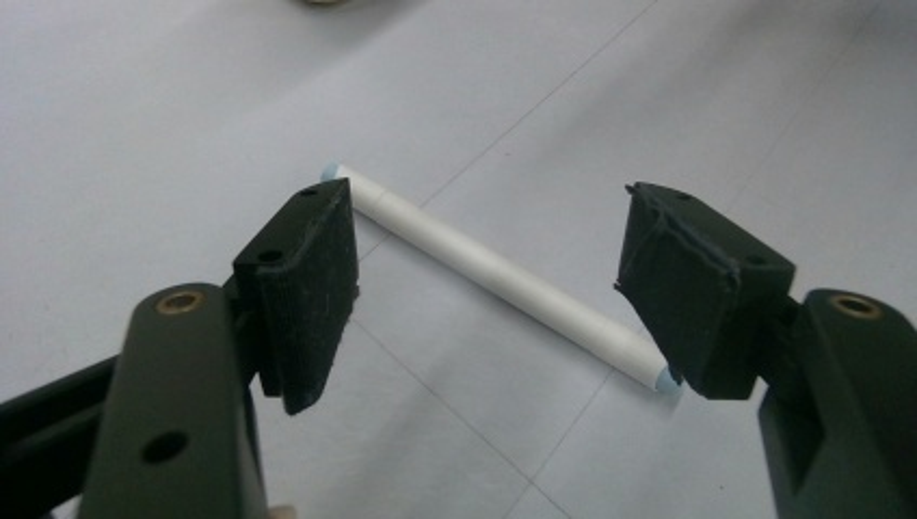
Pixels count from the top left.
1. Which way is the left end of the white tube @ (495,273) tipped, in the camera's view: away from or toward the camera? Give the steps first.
Ends: left (324,170); right (678,384)
Axis, right to left (right, down, forward): (-0.82, -0.50, 0.30)
Result: away
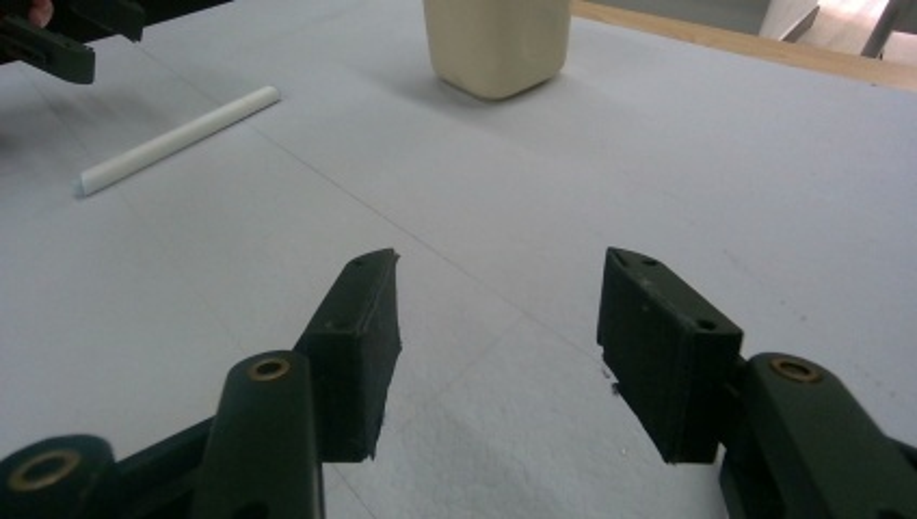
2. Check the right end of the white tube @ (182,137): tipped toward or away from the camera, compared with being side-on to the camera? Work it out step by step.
Ends: right (277,91); left (73,190)
Axis, left to right (right, down, forward): (0.62, -0.58, 0.52)
Result: away
